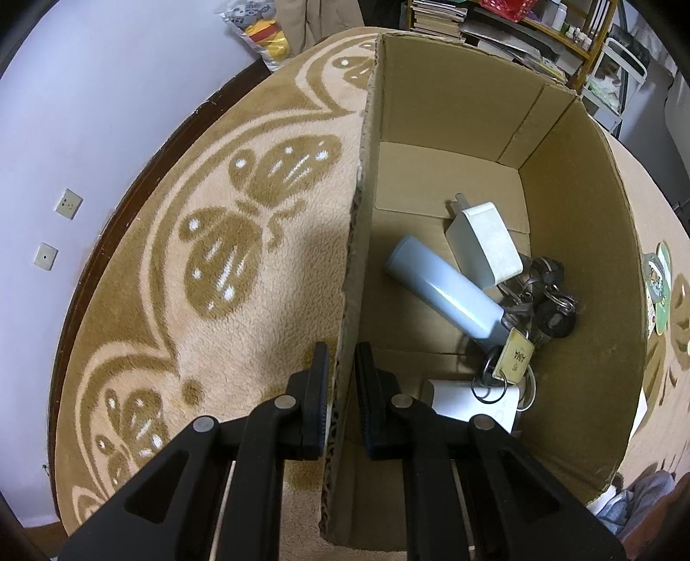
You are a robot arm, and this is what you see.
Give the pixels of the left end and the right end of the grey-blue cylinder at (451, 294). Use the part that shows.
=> (395, 247) and (504, 343)
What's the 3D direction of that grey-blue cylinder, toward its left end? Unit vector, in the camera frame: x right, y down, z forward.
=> x=-0.75, y=-0.64, z=0.17
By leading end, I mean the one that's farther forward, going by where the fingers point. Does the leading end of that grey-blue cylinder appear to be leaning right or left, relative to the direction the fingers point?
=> left
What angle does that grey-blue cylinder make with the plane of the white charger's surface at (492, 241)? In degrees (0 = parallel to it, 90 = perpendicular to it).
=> 2°
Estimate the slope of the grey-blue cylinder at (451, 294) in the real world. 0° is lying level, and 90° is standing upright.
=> 5°
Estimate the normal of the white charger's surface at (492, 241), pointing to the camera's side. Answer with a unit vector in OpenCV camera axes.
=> x=-0.14, y=-0.14, z=-0.98
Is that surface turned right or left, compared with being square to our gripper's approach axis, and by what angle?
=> left by 11°
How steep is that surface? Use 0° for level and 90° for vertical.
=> 8°
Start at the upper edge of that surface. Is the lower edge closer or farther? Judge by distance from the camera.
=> closer
